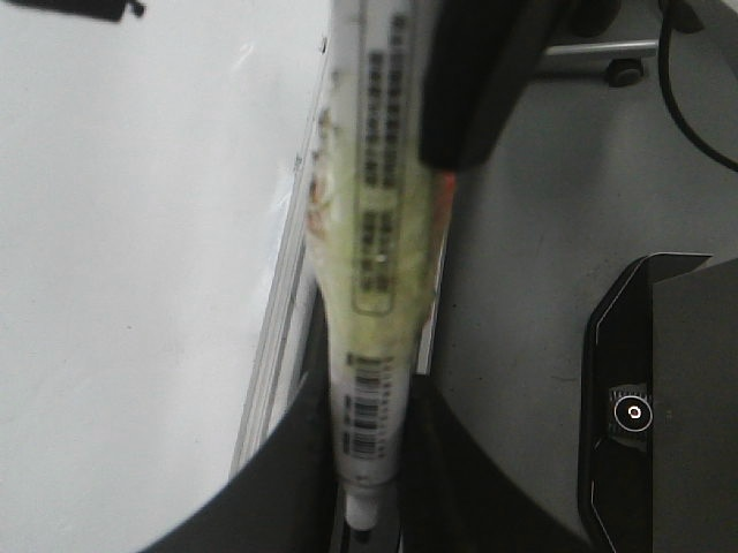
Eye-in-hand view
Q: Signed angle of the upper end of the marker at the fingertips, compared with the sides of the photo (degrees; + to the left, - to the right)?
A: -1
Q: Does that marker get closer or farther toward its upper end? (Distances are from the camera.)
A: closer
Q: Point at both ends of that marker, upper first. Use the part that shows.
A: column 374, row 0 and column 369, row 530
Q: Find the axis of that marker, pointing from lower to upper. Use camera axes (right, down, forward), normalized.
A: x=0.01, y=-0.84, z=-0.54
